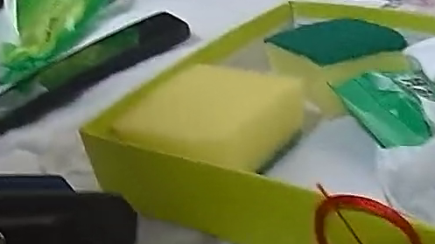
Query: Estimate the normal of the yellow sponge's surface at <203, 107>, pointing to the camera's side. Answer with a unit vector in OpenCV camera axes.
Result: [-0.26, -0.83, -0.49]
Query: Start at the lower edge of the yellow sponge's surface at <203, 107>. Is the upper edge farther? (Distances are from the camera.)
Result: Yep.
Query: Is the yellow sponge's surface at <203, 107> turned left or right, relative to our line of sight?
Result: Left.
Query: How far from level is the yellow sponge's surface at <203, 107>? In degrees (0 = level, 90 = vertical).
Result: 2°.
